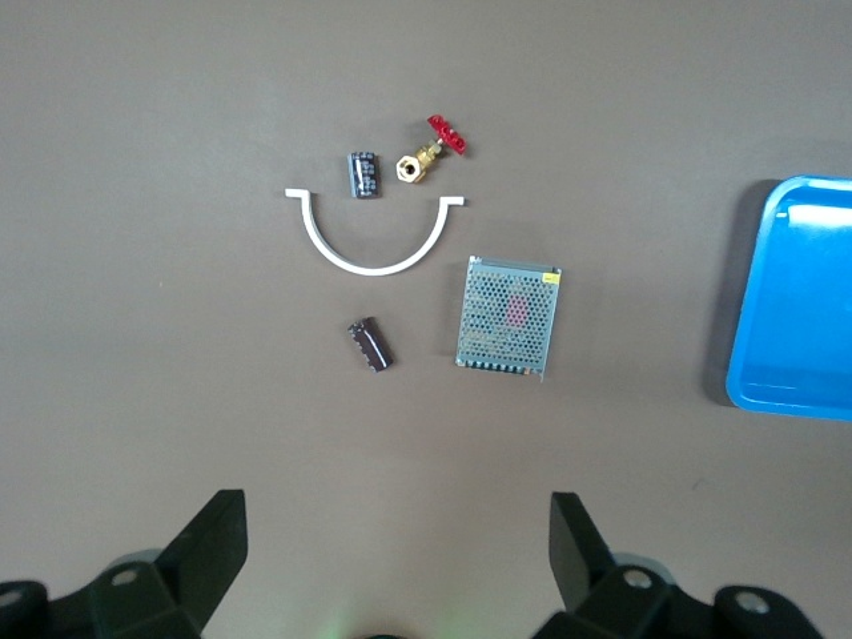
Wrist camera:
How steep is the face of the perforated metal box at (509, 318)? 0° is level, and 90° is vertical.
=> 2 degrees
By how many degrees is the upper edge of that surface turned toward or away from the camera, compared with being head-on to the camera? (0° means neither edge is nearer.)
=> 13 degrees toward the camera
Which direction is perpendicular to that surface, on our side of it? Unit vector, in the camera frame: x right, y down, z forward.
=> x=-0.08, y=0.22, z=-0.97
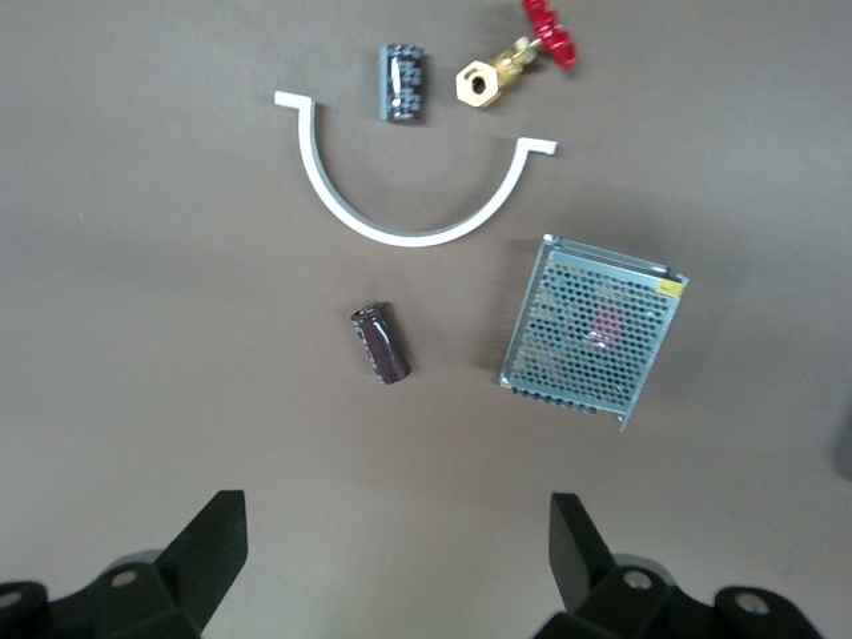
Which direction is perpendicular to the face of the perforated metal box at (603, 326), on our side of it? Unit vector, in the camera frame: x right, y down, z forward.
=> x=-0.07, y=0.33, z=-0.94
